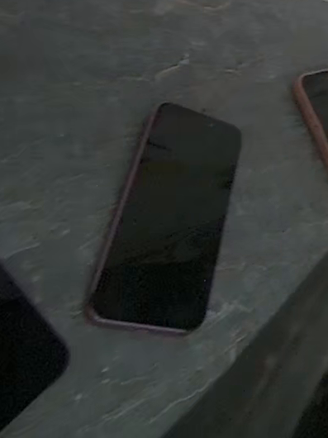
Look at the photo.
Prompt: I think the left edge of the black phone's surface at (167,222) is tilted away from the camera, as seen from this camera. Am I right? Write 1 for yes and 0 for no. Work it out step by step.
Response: Normal (right, down, forward): [0.47, -0.38, -0.80]
Result: 0

